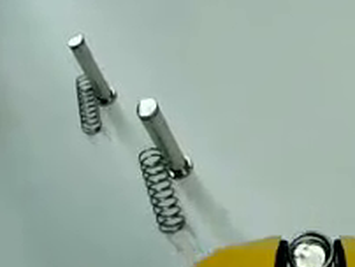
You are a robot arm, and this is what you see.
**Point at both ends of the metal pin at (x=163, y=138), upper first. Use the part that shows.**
(x=142, y=99) and (x=185, y=175)

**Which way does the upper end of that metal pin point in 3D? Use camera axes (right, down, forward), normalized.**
(-0.30, -0.57, -0.76)

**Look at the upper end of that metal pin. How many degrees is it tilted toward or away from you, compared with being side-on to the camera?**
Toward me by 50°

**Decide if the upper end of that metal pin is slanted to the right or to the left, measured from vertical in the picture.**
To the left

